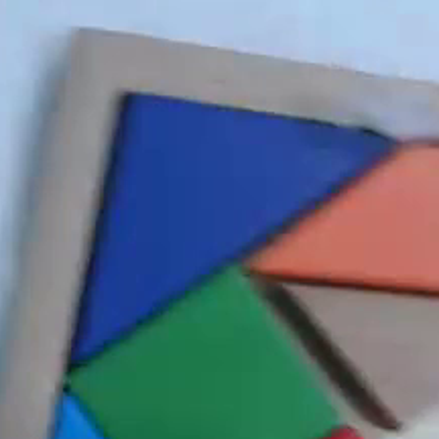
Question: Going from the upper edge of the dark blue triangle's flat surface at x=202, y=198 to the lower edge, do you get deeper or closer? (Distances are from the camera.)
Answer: closer

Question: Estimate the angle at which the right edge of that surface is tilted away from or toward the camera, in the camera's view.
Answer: 4° away

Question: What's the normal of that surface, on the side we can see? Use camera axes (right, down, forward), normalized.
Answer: (0.08, -0.24, -0.97)

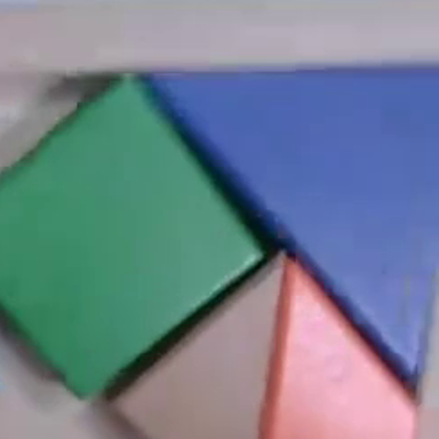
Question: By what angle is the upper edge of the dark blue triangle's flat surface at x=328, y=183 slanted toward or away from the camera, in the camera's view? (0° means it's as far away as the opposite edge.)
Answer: 3° toward

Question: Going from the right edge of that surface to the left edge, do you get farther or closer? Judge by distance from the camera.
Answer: closer

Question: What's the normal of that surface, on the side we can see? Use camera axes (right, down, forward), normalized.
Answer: (0.40, 0.07, -0.92)

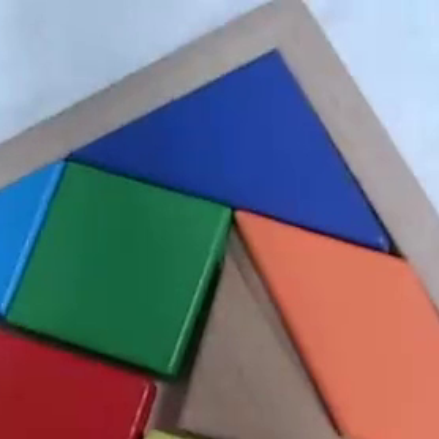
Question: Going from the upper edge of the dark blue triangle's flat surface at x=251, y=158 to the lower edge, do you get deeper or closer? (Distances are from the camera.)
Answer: closer

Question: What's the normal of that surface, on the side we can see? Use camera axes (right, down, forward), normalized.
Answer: (-0.10, -0.42, -0.90)

